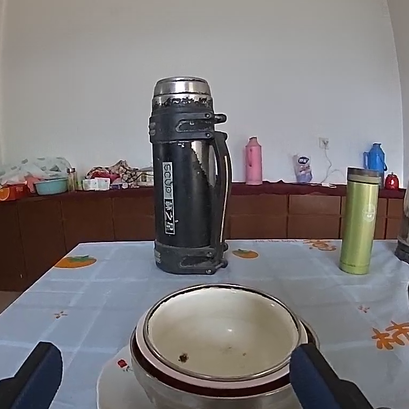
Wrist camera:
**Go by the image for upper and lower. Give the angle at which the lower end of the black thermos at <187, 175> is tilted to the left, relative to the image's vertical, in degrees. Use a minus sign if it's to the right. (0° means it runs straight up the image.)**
-5

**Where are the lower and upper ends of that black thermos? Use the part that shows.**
<195, 275> and <178, 76>

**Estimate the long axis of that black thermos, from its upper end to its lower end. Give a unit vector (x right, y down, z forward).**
[0.07, 0.99, 0.14]

